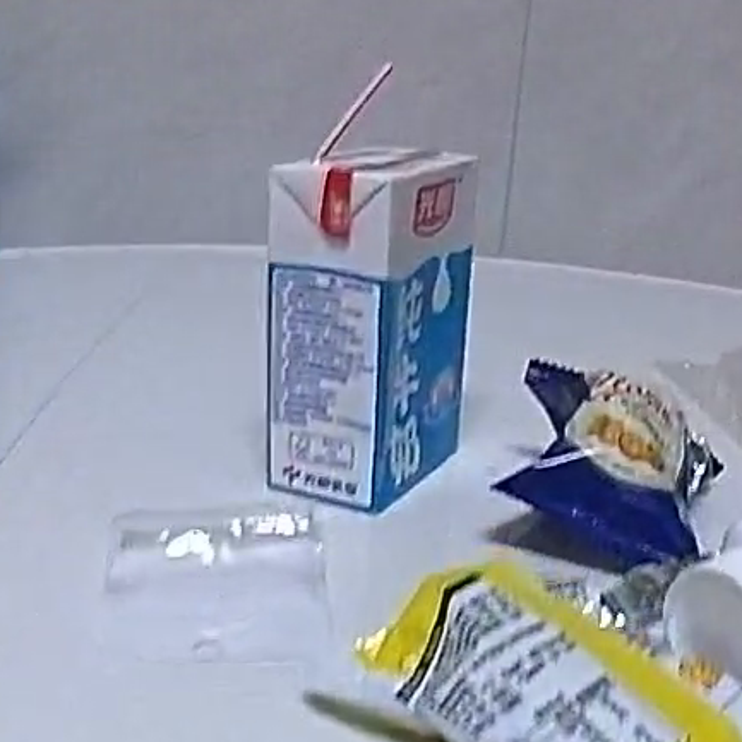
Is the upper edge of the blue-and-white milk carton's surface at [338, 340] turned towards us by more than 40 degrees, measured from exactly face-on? No.
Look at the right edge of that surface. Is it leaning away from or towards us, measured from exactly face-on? Towards us.
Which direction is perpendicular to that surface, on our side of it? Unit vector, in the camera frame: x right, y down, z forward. (-0.44, 0.28, -0.85)
